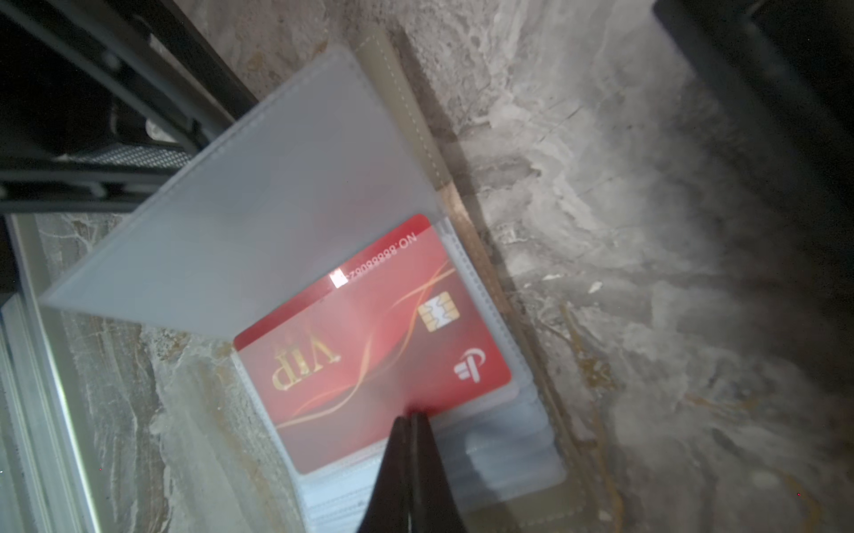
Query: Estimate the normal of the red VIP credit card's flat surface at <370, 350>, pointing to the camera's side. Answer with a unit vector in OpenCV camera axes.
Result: x=-0.19, y=0.07, z=-0.98
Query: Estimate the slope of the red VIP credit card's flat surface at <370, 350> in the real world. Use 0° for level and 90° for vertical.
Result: 6 degrees.
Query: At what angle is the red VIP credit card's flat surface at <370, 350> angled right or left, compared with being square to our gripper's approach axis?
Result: 16 degrees left.
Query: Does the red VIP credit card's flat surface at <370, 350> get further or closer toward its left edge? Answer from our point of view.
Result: Further.
